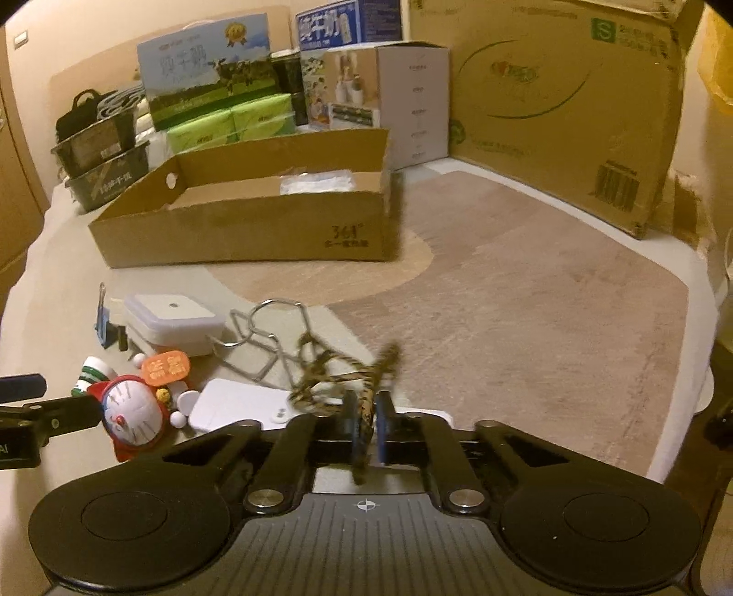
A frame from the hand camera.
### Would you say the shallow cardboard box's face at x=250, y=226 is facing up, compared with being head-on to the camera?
no

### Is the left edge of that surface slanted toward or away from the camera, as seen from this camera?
away

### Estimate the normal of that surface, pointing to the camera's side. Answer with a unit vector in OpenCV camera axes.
[-0.09, 0.68, -0.73]

